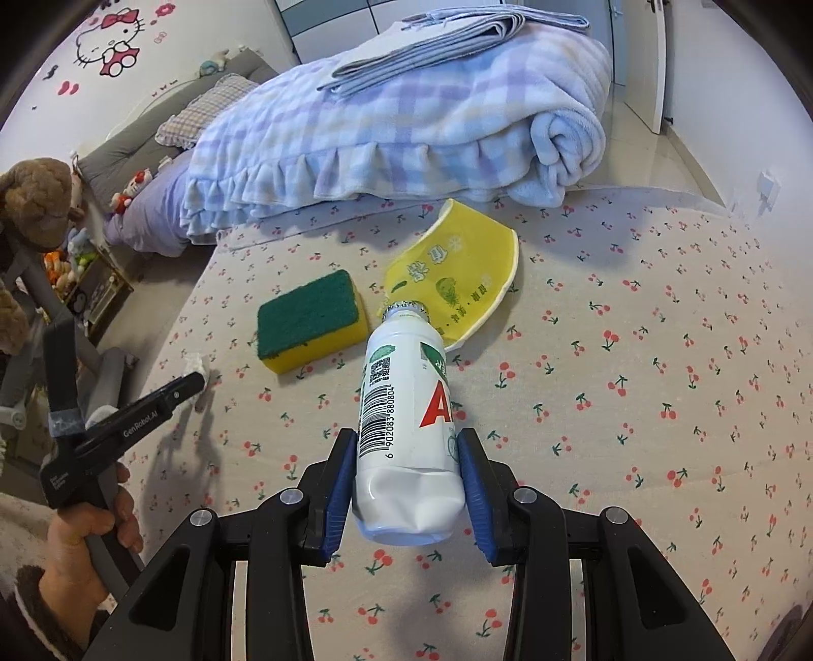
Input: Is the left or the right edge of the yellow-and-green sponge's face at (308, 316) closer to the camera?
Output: the right edge
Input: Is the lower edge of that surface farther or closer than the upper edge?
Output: closer
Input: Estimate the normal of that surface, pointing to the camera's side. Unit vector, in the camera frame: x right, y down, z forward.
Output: x=-0.20, y=-0.53, z=-0.82
